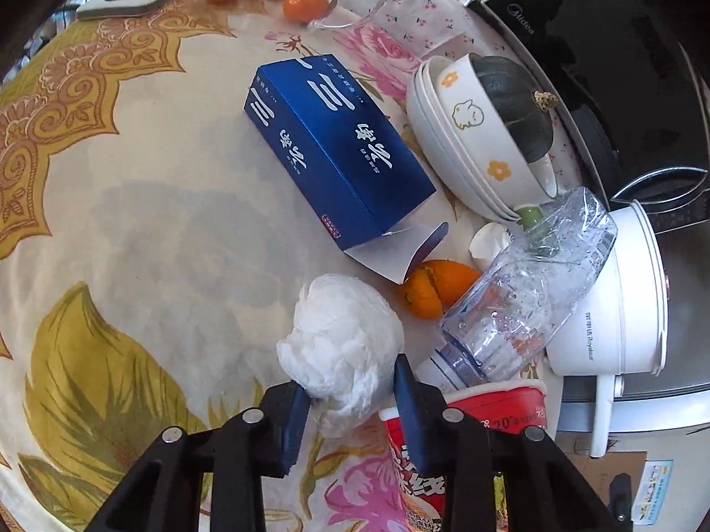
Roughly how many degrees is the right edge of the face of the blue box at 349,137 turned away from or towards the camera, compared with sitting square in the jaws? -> 30 degrees away
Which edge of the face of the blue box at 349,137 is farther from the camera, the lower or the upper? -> upper
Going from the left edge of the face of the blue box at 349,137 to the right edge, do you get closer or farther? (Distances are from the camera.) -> farther
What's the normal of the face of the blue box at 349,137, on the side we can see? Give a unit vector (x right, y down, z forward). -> (0.51, -0.17, -0.84)
